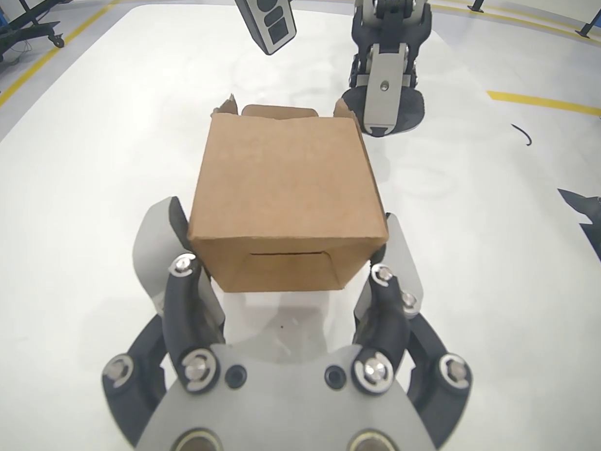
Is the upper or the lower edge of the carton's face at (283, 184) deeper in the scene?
upper
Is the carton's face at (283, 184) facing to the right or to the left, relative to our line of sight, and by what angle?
3 degrees right
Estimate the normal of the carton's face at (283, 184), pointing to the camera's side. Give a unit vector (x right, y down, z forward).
x=0.10, y=-0.49, z=-0.86
